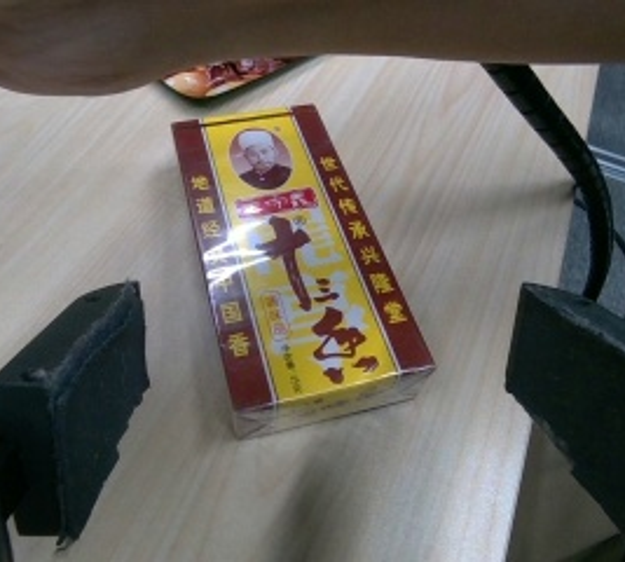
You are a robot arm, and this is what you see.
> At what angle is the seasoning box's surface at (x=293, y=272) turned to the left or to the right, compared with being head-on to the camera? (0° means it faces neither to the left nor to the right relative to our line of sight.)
Right by 4°.
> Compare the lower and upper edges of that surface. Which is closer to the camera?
Lower.
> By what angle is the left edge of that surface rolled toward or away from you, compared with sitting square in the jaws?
Toward by 2°.
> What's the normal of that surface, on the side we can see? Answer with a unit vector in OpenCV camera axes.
(0.09, -0.56, -0.82)
